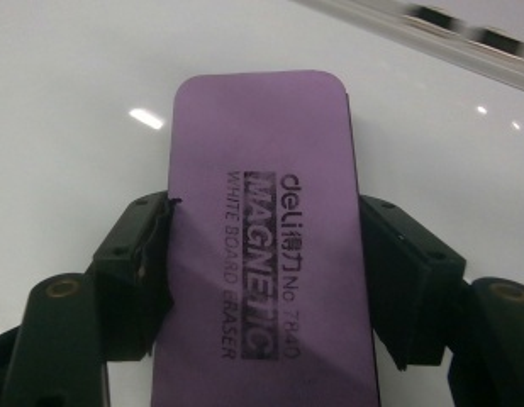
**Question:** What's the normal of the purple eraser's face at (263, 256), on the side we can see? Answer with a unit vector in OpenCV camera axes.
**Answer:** (0.01, -0.25, -0.97)

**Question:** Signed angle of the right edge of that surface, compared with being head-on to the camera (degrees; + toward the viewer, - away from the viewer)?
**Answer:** -1

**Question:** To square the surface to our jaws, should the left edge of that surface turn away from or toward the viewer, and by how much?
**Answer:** Turn it toward the viewer by 6 deg.

